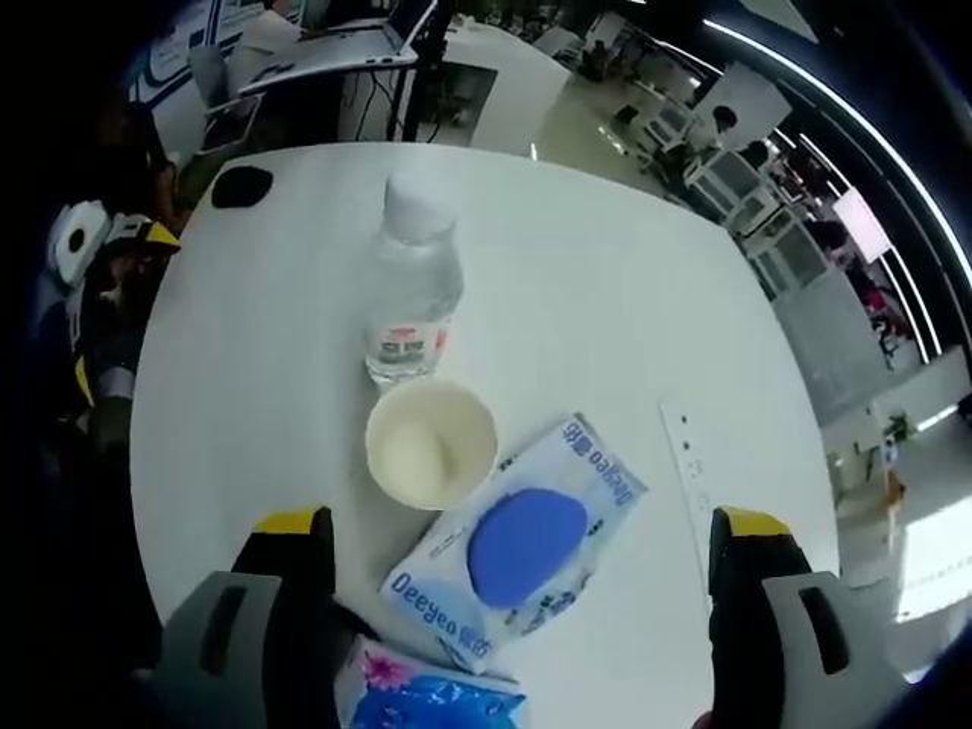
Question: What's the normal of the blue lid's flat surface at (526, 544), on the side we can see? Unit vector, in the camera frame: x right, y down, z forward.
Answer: (0.29, -0.33, -0.90)

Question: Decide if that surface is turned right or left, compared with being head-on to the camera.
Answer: right

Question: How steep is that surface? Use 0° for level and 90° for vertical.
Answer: 5 degrees

